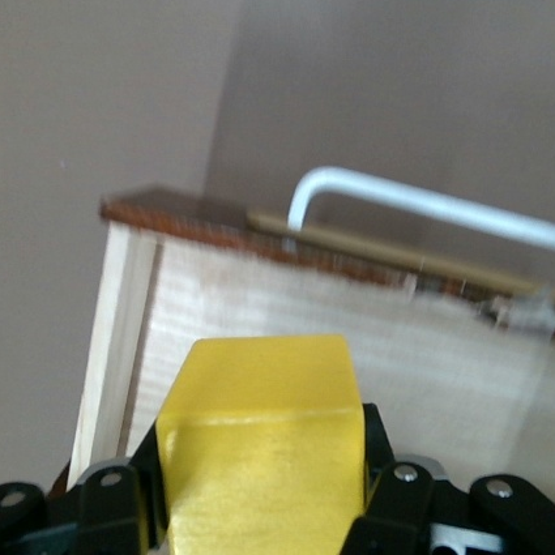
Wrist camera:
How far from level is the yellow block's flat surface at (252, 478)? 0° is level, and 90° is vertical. 7°
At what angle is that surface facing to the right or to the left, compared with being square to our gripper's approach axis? 2° to the right
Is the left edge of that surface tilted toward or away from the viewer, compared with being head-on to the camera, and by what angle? 3° away from the viewer
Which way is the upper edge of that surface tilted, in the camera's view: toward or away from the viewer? Toward the viewer
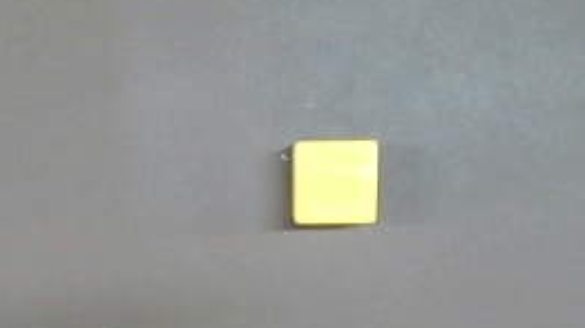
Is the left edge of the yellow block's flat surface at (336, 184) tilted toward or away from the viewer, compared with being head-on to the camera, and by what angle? 4° toward the viewer
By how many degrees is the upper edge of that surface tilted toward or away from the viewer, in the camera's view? 0°
